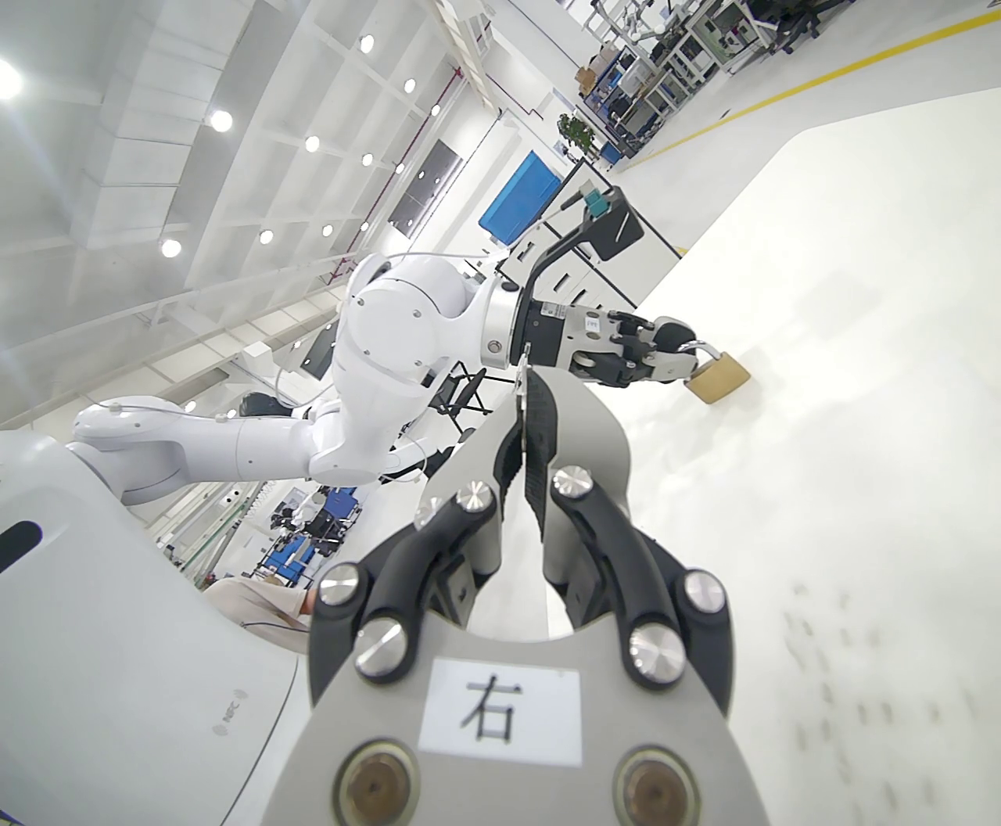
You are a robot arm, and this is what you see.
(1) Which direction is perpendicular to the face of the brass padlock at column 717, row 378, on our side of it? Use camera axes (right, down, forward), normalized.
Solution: x=-0.24, y=0.57, z=-0.79
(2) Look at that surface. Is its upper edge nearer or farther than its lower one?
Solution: nearer
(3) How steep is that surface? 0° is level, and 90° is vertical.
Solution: 86 deg
